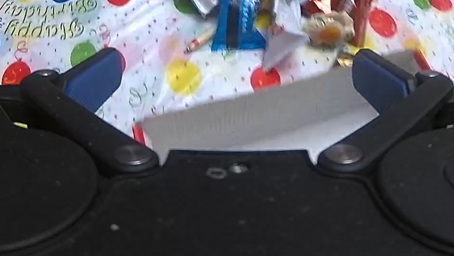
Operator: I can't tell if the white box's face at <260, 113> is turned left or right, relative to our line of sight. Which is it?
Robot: Right.
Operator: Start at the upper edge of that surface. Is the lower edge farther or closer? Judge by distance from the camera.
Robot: Farther.
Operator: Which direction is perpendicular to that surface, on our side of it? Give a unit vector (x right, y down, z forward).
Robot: [0.29, 0.86, -0.42]
